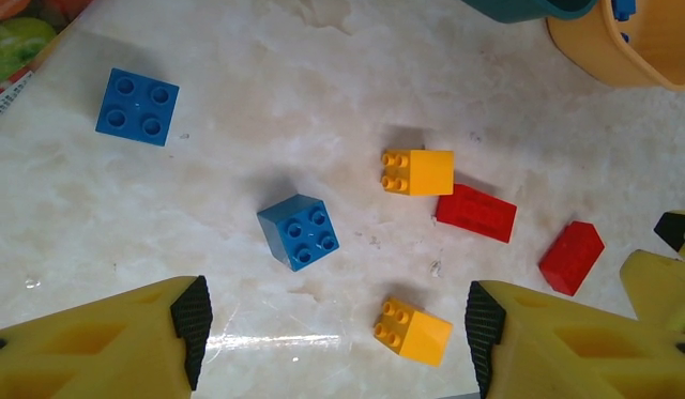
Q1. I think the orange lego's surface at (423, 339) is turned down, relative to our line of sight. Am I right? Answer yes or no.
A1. yes

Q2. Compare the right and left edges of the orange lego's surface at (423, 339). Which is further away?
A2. the right edge

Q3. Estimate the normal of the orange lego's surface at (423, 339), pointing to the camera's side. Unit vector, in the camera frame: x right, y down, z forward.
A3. (0.45, 0.10, -0.89)

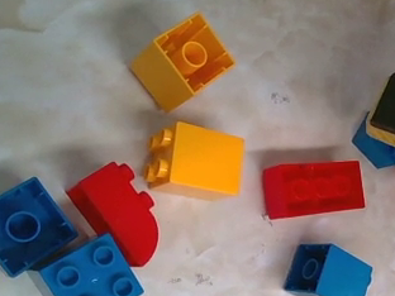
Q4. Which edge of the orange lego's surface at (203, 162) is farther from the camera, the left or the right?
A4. the right edge

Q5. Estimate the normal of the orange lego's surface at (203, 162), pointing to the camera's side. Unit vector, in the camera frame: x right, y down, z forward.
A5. (0.40, -0.18, -0.90)

